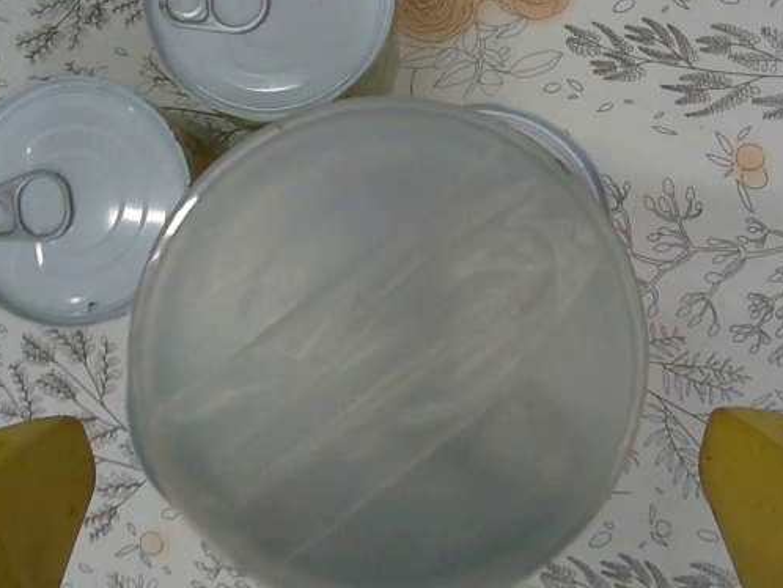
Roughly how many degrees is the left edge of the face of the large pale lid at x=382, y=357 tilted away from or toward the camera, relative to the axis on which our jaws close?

2 deg away from the camera

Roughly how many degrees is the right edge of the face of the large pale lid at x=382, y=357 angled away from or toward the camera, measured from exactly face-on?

3 deg toward the camera

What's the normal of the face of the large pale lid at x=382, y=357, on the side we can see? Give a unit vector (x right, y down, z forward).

[-0.03, 0.04, -1.00]

